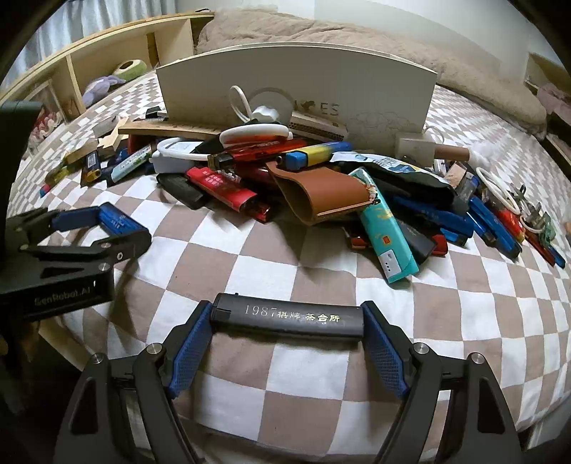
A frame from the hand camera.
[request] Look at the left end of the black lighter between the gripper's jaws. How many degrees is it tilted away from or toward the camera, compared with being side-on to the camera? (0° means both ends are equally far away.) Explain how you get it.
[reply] Ends: left x=210, y=307; right x=364, y=325
Axis, right to left (right, down, forward): (-0.99, -0.09, 0.09)
Result: 3 deg away from the camera
